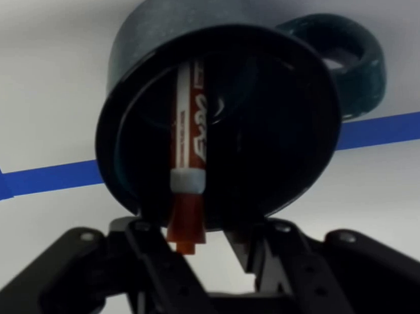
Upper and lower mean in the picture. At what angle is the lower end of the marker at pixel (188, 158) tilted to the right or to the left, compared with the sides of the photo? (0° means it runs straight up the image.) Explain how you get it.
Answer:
Ends: lower (186, 254); upper (191, 61)
Result: To the left by 1 degree.
